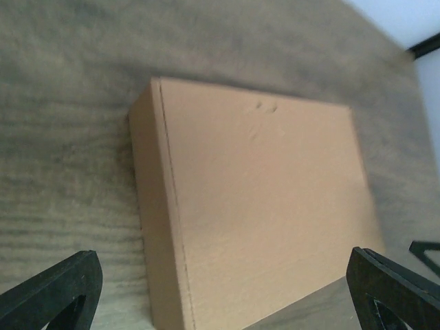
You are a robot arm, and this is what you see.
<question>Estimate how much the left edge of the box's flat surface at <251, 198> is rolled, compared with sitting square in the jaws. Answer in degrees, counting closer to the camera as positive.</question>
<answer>35</answer>
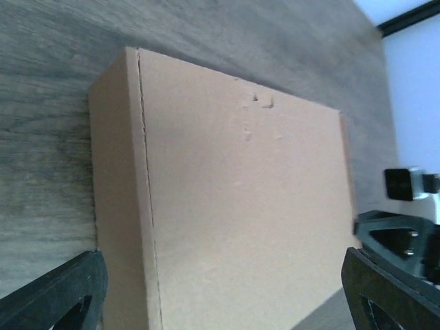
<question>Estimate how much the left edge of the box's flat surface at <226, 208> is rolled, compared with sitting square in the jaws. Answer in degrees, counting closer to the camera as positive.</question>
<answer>44</answer>
